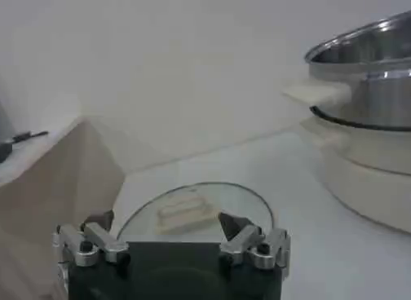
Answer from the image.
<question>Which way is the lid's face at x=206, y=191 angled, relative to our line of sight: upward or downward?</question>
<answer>Upward</answer>
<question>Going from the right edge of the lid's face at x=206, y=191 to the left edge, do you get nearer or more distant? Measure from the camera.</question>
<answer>More distant</answer>
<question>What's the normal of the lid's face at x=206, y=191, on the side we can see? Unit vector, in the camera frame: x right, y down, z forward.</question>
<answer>[-0.26, -0.87, -0.42]</answer>
